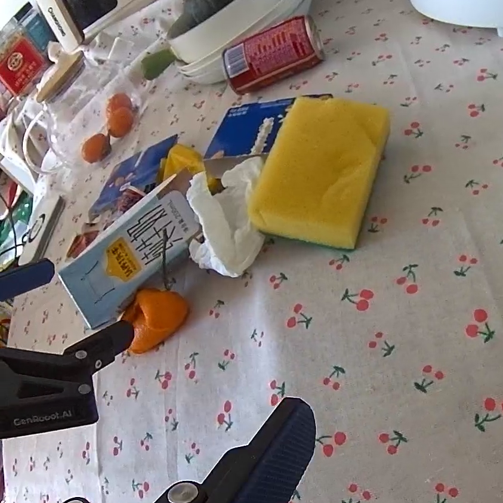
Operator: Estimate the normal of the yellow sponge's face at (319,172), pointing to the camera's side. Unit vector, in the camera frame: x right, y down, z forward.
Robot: [-0.25, -0.35, -0.90]
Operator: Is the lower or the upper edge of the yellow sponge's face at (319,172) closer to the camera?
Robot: Lower
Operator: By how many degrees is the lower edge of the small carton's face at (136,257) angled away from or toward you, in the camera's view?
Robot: Toward by 13 deg
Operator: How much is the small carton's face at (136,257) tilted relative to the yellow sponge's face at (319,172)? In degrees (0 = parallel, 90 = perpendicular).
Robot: 20 deg
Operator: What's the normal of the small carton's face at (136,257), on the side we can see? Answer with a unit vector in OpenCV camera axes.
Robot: [0.07, -0.23, -0.97]
